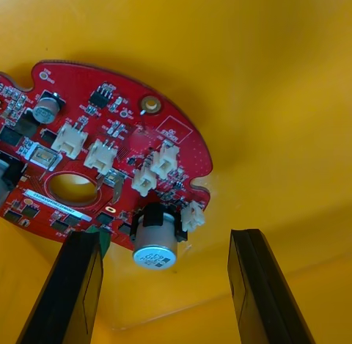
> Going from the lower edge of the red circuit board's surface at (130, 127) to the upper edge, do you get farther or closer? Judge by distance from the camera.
closer
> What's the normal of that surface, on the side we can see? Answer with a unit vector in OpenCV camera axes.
(0.00, 0.73, -0.69)
